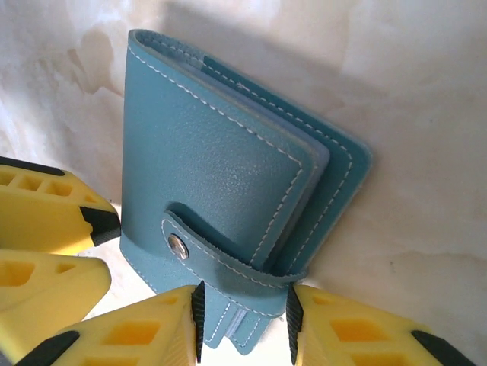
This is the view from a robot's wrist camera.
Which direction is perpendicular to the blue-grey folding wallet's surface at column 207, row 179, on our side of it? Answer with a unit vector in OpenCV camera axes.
x=-0.58, y=0.34, z=-0.74
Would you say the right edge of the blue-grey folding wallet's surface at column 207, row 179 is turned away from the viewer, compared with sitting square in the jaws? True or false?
false
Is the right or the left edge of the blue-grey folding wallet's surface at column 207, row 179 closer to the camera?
right
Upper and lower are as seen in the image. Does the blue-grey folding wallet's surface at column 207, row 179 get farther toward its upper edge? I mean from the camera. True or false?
false
